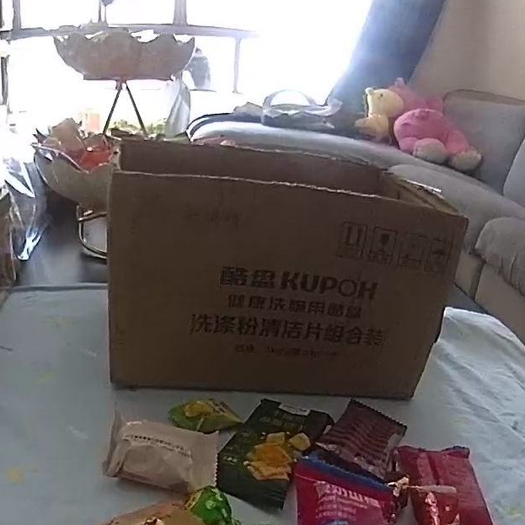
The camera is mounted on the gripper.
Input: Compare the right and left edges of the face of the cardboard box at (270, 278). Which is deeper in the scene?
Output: The right edge.
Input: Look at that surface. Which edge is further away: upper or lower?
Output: The lower edge.
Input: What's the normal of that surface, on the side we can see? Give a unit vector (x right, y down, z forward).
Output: (0.18, 0.38, -0.91)
